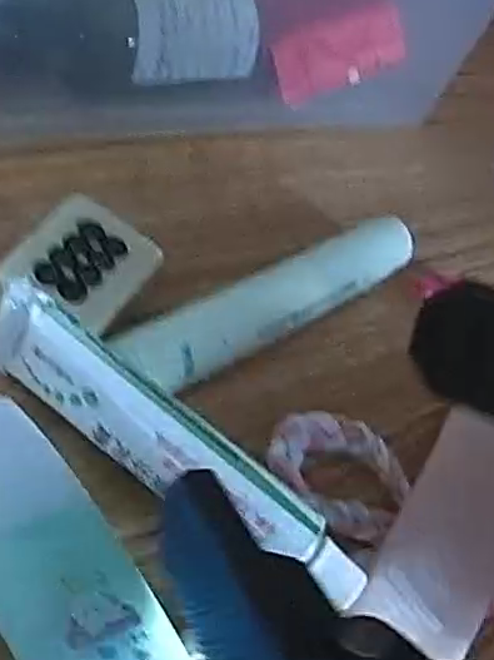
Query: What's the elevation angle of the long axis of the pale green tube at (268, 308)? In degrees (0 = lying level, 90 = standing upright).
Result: 0 deg
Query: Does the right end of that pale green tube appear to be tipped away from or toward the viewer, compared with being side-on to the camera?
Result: Away
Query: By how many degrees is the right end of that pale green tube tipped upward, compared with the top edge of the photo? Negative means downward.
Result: 27
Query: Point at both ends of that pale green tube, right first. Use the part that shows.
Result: (411, 232) and (122, 380)
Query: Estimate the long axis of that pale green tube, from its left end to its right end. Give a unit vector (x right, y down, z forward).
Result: (0.66, -0.33, 0.68)
